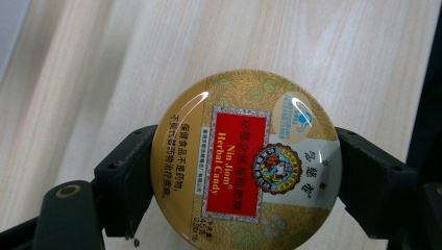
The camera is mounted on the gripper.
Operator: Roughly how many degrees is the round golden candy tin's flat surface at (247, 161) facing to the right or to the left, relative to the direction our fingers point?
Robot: To the left by 2°
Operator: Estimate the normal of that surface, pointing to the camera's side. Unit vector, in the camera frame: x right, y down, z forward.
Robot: (-0.03, -0.02, -1.00)
